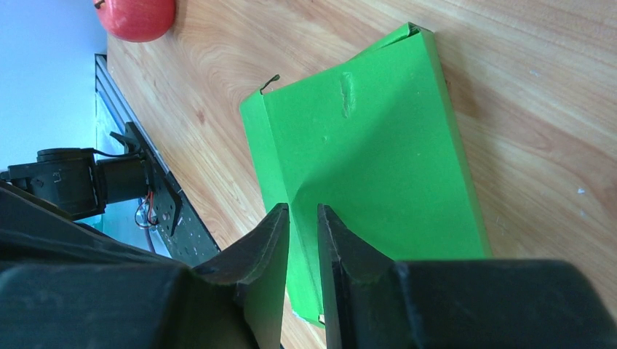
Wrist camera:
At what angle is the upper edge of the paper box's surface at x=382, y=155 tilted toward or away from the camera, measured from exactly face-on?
0 deg.
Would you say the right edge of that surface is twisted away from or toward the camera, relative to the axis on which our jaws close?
Toward.
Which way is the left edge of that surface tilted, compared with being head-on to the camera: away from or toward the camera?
Away.
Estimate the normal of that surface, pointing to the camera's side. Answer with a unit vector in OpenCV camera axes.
x=-0.37, y=0.06, z=-0.93
